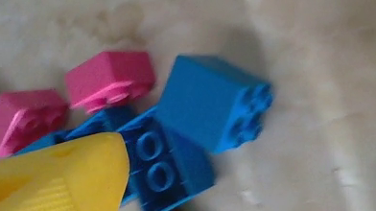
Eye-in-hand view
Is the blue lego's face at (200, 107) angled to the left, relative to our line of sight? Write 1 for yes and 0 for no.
1
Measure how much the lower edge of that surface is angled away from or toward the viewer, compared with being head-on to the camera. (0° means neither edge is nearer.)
away by 5°
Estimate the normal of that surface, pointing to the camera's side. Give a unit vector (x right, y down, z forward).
(-0.58, 0.07, -0.81)
